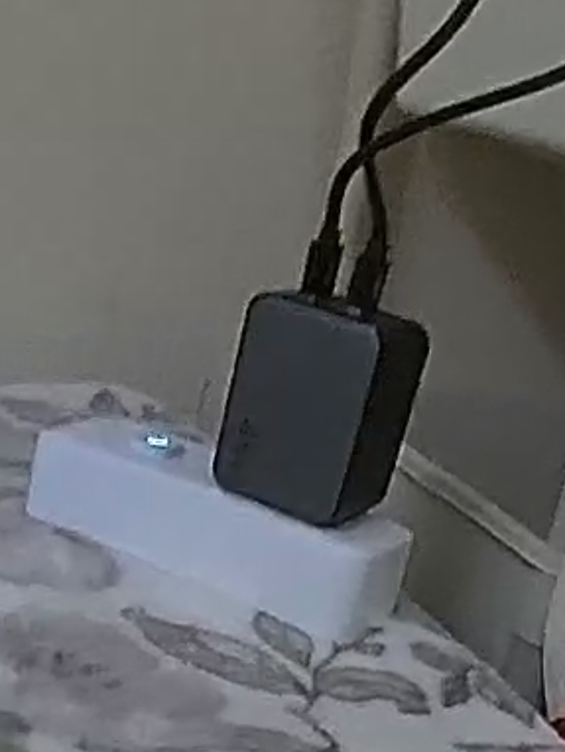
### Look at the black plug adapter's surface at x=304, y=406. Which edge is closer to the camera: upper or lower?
Upper

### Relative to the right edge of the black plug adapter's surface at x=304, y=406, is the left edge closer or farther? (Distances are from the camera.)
Farther

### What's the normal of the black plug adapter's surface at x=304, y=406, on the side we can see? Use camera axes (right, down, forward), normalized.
[-0.39, 0.12, -0.91]

